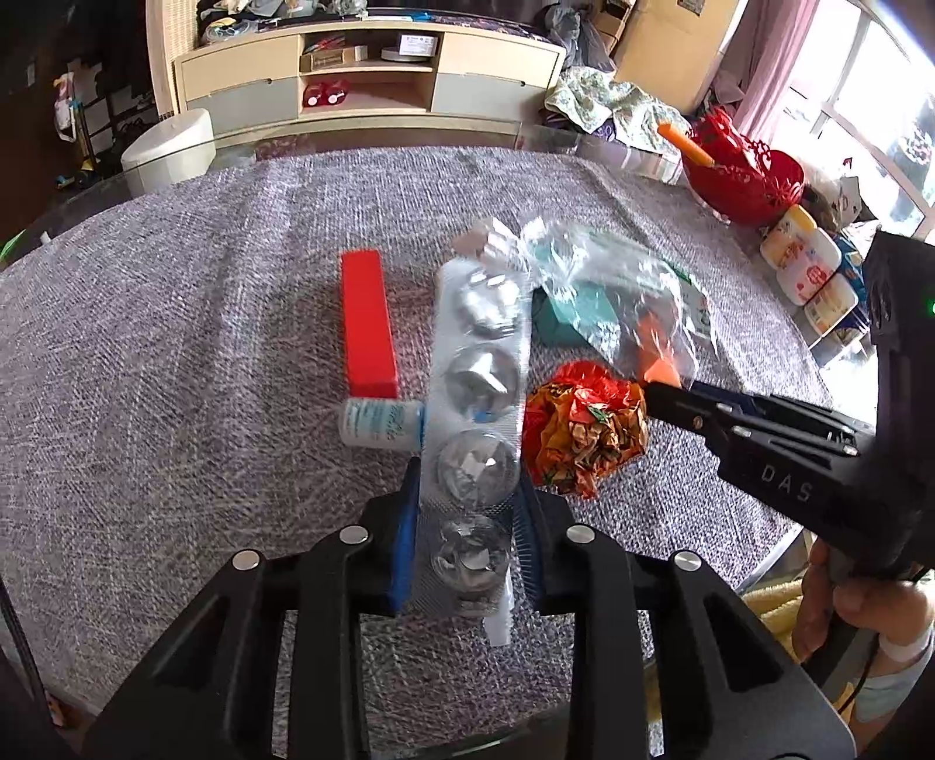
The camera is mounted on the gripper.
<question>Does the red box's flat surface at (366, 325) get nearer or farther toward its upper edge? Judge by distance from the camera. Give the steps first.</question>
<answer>Normal (right, down, forward): (0.20, -0.50, -0.85)
Result: Farther.</answer>
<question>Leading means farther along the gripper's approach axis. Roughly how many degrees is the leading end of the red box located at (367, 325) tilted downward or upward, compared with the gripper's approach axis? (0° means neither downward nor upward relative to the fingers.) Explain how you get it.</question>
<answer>Ends: upper (360, 250); lower (376, 400)
Axis, lower to upper (right, down, forward): (-0.24, -0.86, 0.45)
Fingers: (-0.01, -0.27, 0.96)
Result: Up by 46 deg.</answer>
